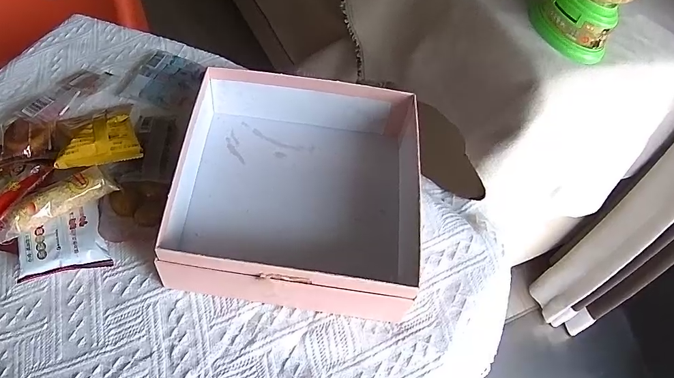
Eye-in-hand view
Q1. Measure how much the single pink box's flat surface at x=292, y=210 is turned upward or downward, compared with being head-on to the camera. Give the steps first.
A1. Normal (right, down, forward): (0.15, -0.54, -0.83)
Result: 30° upward

